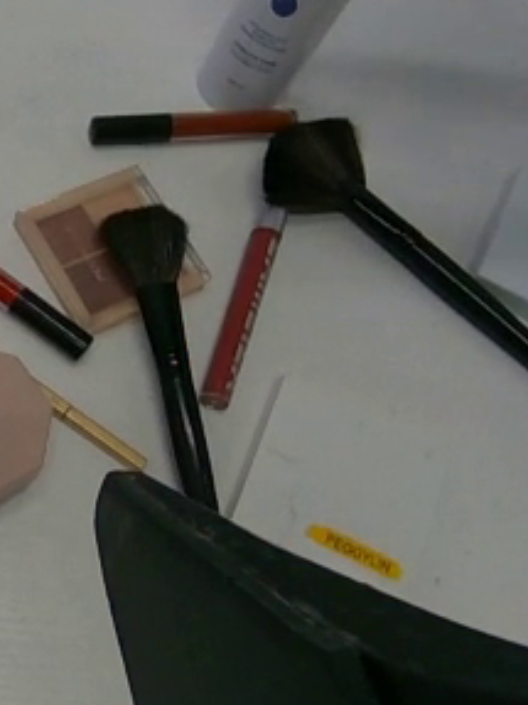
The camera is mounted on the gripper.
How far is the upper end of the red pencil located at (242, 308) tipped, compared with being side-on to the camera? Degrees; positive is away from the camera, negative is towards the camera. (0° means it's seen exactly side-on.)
32
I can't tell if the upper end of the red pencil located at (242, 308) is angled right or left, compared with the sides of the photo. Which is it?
right
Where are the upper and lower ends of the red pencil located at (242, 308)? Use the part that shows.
(274, 207) and (211, 406)
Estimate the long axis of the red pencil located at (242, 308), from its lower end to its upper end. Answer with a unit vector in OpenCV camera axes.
(0.23, -0.84, 0.49)
